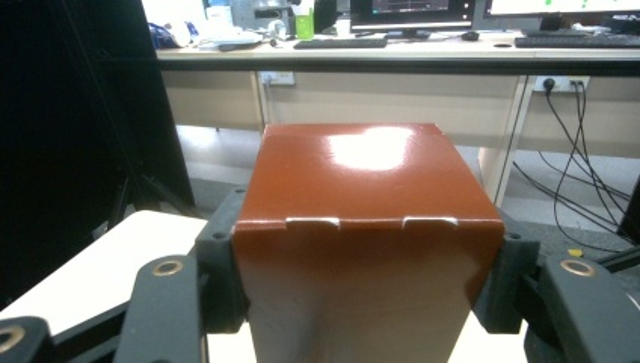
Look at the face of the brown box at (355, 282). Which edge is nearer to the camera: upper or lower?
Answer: upper
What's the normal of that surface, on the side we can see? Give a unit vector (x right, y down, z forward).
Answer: [0.02, 0.52, -0.86]
